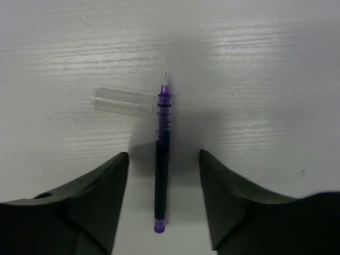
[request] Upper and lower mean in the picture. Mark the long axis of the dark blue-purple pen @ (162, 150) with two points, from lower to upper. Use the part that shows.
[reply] (159, 233) and (165, 73)
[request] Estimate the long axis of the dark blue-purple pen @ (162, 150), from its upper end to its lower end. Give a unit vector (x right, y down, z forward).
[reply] x=-0.05, y=0.95, z=0.30
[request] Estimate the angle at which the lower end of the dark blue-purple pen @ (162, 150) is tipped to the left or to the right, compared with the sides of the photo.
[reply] 2° to the left.
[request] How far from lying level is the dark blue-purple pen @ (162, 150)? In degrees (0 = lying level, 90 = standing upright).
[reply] 1°.
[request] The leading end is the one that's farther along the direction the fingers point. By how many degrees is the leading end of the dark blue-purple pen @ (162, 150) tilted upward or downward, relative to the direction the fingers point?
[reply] 58° upward.
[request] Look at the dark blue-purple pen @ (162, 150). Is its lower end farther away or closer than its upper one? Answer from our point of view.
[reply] Farther away.
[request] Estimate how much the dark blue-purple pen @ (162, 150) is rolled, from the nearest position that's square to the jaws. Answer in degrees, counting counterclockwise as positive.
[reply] -4
